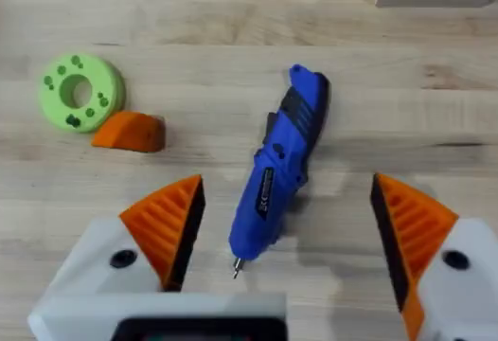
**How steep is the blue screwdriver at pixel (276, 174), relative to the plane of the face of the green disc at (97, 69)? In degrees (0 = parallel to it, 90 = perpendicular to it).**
3°

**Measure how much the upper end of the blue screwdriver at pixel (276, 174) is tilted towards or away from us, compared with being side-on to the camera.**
1° away from us

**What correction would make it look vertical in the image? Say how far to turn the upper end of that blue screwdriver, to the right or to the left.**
Turn it 23° to the left

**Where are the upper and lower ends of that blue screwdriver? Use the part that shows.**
(319, 72) and (233, 277)

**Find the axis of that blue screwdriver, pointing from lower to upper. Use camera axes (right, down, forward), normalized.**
[0.39, -0.92, 0.00]

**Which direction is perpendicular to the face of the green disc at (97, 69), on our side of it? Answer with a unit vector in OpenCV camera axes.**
[-0.17, 0.00, -0.99]

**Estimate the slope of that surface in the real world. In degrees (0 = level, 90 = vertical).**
0°

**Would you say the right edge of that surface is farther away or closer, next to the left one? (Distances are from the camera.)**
Closer

